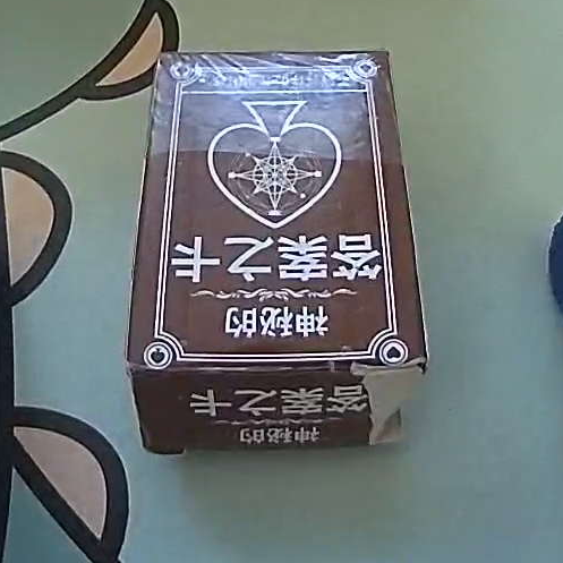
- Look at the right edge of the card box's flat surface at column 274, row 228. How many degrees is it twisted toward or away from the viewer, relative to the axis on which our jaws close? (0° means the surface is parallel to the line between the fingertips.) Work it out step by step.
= Normal (right, down, forward): x=0.01, y=-0.38, z=-0.93
Line between the fingertips: x=1.00, y=0.00, z=0.03
Result: Toward by 1°.
